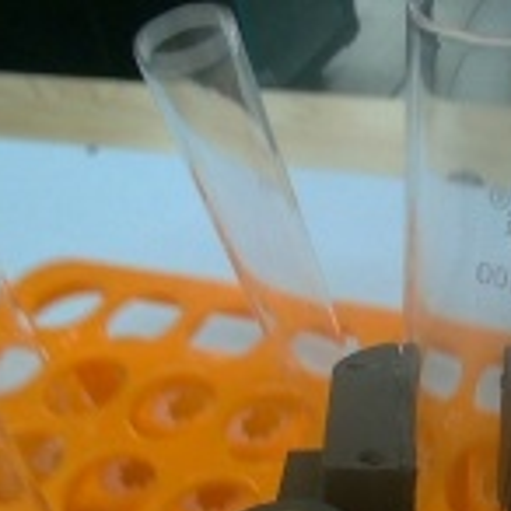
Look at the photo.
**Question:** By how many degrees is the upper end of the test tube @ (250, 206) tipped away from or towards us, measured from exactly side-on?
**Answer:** Towards by 38°.

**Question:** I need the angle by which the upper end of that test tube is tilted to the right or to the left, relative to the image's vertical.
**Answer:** Left by 23°.

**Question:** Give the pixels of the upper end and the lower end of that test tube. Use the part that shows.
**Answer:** (169, 11) and (321, 375)

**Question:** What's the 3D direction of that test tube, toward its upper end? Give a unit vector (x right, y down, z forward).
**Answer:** x=-0.31, y=-0.72, z=-0.63

